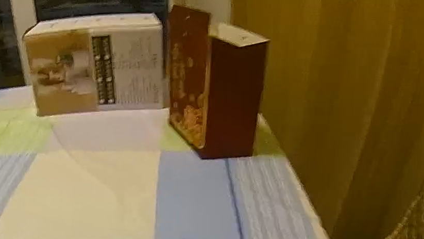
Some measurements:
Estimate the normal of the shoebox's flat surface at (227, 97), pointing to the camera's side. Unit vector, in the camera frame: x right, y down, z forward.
x=0.39, y=0.40, z=-0.83
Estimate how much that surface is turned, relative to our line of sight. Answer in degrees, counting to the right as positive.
27
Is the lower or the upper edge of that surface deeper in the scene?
Lower.
